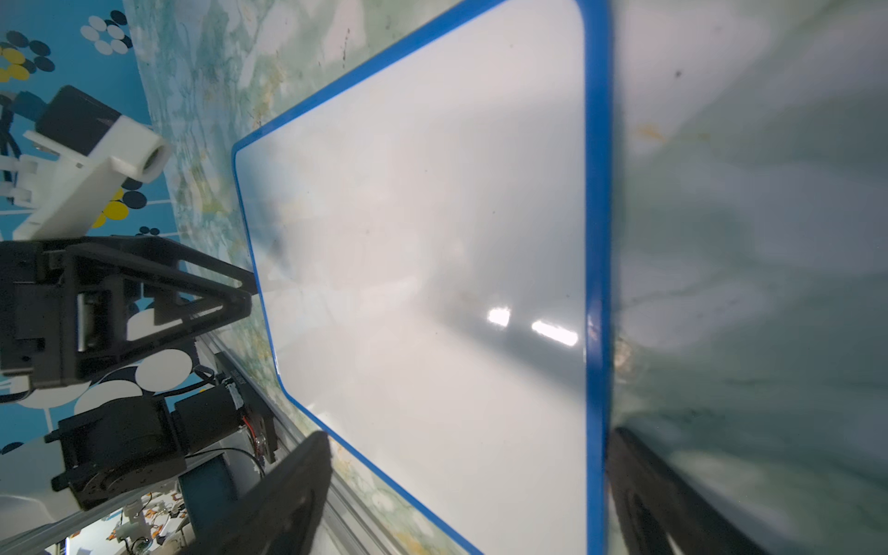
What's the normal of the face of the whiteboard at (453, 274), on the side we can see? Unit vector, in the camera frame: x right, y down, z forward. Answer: [-0.65, 0.23, -0.72]
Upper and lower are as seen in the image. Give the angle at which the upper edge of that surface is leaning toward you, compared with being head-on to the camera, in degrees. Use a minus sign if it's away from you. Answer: 16
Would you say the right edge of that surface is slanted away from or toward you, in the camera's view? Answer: toward
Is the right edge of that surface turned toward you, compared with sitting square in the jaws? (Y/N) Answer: Y
